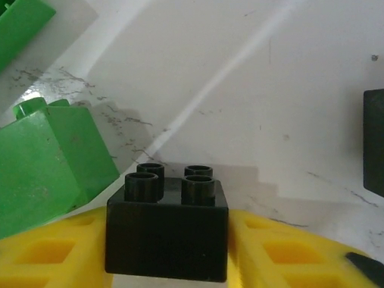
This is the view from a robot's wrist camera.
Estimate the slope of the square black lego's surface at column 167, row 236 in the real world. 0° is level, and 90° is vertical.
3 degrees
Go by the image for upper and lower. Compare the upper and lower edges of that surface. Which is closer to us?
upper
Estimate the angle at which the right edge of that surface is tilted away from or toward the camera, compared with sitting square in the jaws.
toward by 3 degrees
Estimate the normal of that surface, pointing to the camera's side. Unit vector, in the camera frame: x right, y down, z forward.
(0.01, 0.09, -1.00)
